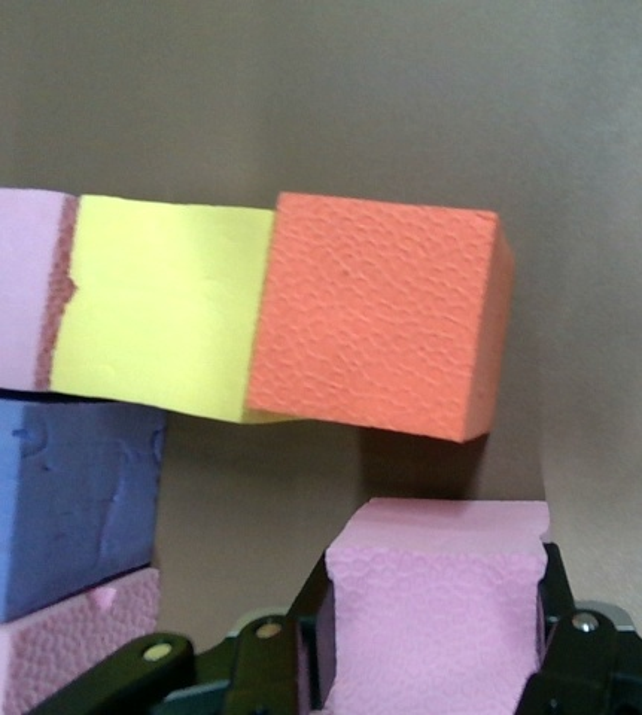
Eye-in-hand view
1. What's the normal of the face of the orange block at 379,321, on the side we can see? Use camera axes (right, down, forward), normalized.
(-0.38, -0.10, -0.92)
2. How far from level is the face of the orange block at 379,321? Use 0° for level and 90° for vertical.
2°
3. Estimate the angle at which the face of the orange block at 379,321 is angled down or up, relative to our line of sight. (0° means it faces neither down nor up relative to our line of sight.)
10° up
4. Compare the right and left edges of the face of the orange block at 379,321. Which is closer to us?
the right edge
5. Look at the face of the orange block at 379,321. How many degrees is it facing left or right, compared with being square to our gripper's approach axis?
7° left
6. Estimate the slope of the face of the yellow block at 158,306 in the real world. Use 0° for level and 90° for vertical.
1°
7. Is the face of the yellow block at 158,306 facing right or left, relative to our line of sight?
left
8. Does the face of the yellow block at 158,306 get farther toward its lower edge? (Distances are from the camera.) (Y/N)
N
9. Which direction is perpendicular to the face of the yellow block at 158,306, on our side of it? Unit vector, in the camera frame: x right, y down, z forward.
(-0.38, -0.07, -0.92)
